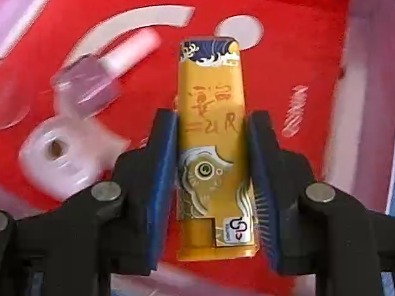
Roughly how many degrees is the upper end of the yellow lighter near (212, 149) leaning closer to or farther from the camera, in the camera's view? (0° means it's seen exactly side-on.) farther from the camera by 15 degrees
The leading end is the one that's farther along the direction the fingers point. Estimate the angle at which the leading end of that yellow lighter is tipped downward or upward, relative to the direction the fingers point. upward by 43 degrees
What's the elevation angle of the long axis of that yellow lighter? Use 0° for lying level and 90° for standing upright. 10 degrees
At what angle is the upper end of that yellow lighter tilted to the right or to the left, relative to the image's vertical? to the left by 5 degrees
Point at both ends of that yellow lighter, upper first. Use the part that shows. (203, 38) and (222, 259)
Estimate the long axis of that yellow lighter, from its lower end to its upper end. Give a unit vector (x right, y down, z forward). (-0.06, -0.97, 0.24)
